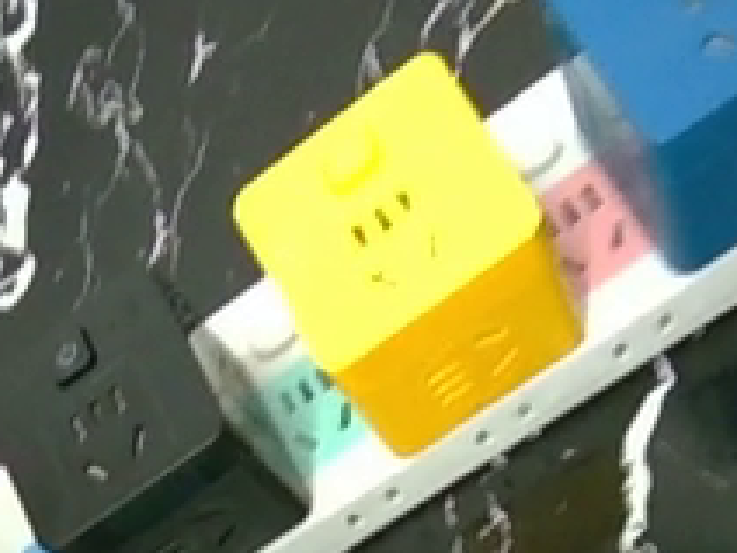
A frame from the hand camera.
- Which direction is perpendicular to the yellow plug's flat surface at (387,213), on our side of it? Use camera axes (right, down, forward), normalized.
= (-0.28, -0.43, -0.86)
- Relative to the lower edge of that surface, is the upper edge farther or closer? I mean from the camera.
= Farther.
